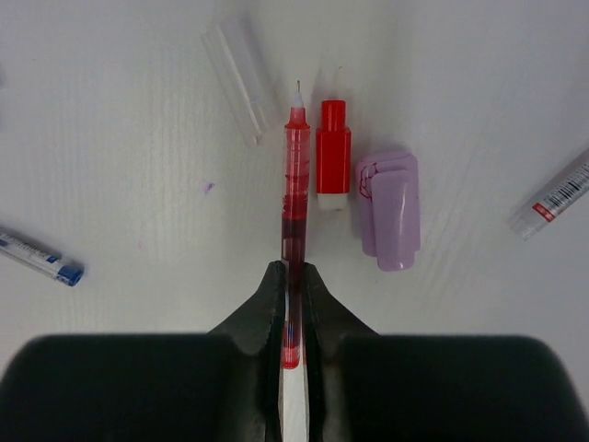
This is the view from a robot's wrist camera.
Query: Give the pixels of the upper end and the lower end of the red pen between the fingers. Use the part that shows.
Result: 298,81 and 292,368
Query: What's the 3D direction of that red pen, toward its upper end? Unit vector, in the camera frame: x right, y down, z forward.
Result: (0.02, -0.96, -0.27)
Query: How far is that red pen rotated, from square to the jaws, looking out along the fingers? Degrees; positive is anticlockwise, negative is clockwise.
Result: -2
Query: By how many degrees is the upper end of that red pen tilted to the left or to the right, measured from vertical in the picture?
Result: Right by 1°.
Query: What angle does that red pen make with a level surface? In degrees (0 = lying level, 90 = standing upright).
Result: 7°.
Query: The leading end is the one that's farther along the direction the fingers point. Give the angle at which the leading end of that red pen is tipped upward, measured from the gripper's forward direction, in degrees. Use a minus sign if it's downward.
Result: 57
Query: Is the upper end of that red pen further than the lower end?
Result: No.
